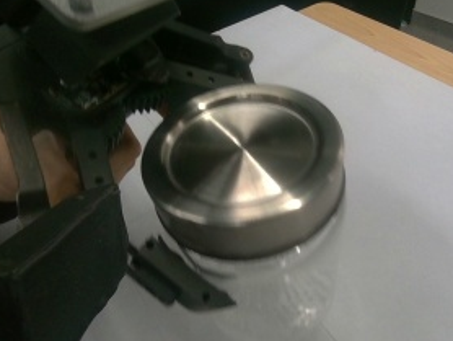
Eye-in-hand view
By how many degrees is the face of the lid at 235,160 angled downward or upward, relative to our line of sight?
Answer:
42 degrees upward
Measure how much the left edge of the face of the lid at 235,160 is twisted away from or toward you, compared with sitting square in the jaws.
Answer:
4 degrees away from me
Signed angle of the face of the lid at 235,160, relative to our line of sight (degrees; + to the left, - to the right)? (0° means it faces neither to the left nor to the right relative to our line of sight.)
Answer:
10
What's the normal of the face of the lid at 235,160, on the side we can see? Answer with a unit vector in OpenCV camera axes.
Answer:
x=-0.14, y=-0.65, z=-0.75
